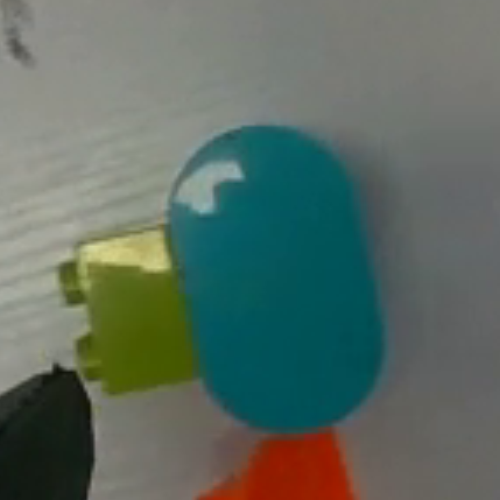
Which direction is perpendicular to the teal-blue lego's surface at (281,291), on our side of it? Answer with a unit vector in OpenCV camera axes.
(0.01, 0.03, -1.00)
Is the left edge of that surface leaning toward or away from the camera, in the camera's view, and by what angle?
2 degrees toward
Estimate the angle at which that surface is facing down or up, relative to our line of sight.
3 degrees down
